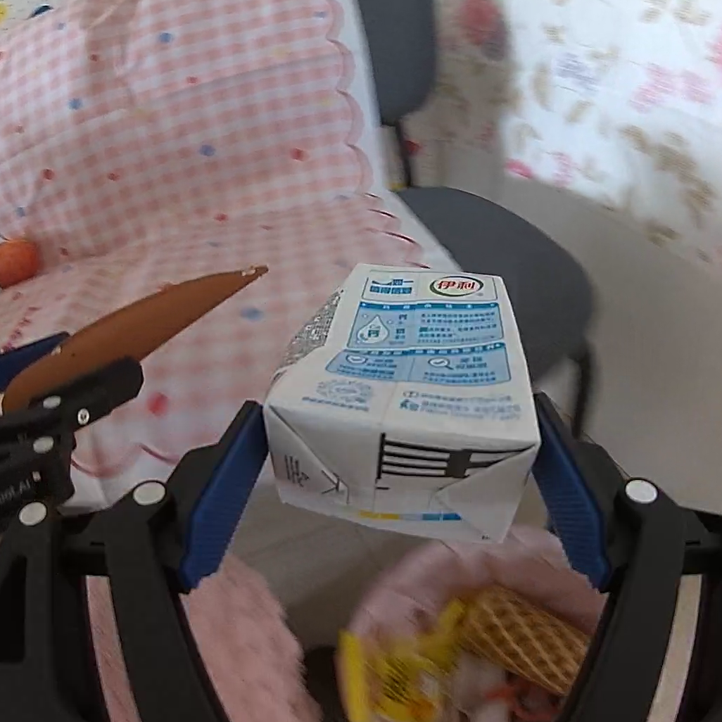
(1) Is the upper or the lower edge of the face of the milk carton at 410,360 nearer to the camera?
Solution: The lower edge
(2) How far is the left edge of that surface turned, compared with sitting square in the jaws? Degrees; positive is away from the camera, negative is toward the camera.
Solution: 0
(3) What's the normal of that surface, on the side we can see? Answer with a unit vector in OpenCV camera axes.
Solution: [-0.04, -0.81, -0.59]
